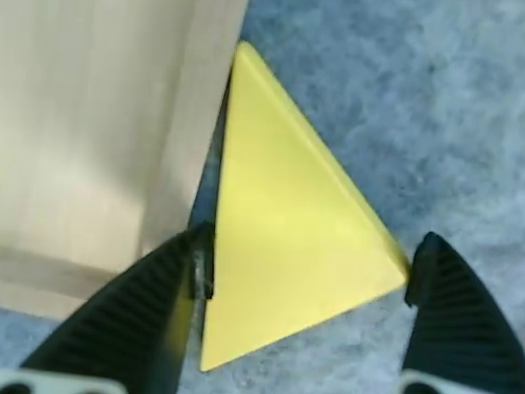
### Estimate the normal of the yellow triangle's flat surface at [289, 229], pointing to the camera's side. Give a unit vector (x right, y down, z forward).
x=-0.14, y=0.49, z=-0.86

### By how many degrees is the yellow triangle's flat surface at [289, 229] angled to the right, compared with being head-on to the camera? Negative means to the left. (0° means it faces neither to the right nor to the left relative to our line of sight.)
-6

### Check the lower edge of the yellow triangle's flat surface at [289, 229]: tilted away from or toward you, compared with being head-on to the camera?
away from me

